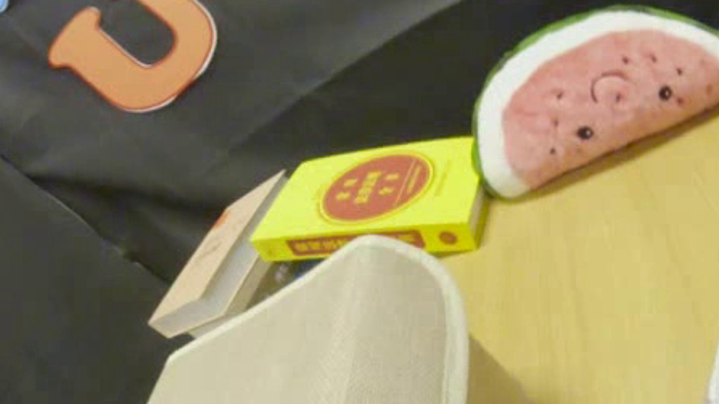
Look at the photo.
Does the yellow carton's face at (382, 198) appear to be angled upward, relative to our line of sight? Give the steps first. Normal (right, down, forward): (-0.39, -0.73, -0.56)
Result: yes
